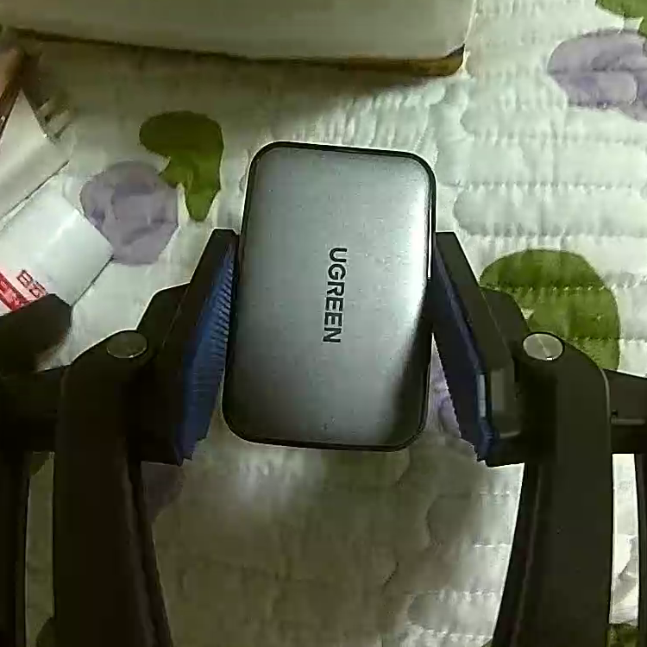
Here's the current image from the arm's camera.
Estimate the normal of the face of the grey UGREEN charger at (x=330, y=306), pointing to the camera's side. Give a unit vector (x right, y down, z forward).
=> x=-0.05, y=-0.06, z=-1.00
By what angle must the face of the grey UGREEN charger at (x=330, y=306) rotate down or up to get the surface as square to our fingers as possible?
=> turn it down by 42 deg
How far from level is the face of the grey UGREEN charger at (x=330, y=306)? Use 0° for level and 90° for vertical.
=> 11 deg
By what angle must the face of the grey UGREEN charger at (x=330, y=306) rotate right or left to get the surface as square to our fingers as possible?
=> turn it right by 3 deg
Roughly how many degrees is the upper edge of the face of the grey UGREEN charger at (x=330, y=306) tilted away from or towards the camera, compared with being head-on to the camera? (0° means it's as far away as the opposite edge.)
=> away by 5 deg
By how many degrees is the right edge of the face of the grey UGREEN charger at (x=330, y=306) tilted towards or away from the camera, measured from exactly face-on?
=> towards by 2 deg
